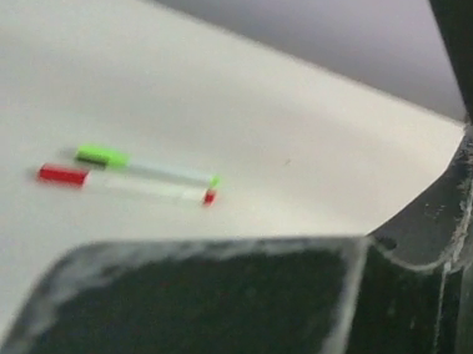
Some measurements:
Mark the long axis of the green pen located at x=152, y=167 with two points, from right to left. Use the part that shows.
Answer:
x=219, y=182 and x=76, y=150
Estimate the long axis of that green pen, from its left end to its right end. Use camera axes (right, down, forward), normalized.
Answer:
x=0.96, y=0.28, z=-0.09
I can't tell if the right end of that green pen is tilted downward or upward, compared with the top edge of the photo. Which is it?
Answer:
down
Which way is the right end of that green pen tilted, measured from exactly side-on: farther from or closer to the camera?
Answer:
closer
